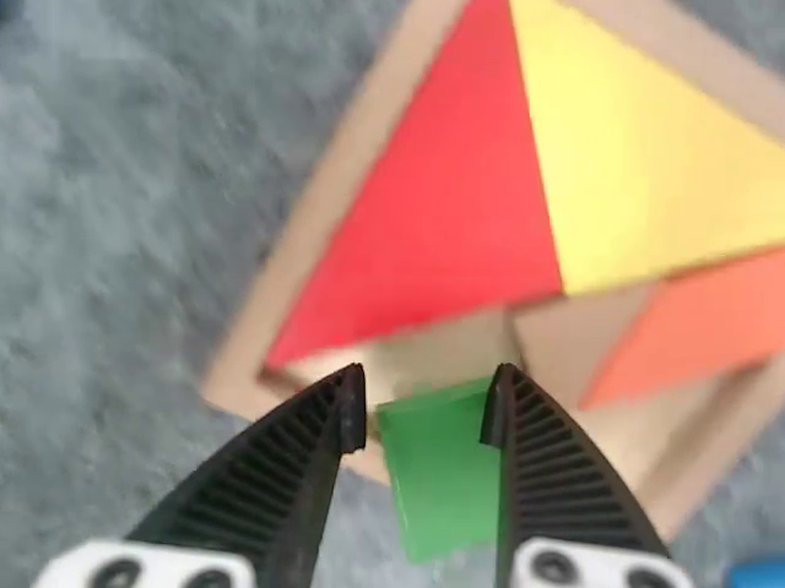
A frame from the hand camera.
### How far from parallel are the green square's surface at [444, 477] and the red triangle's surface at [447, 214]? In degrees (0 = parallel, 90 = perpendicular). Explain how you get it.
Normal (right, down, forward): (0.06, 0.25, -0.97)
Other normal: (-0.01, 0.26, -0.97)
Result: 4 deg.

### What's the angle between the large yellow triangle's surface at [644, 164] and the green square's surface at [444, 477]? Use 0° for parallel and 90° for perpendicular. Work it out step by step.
Normal (right, down, forward): (0.03, 0.22, -0.97)
Other normal: (0.06, 0.25, -0.97)
Result: 2 deg.

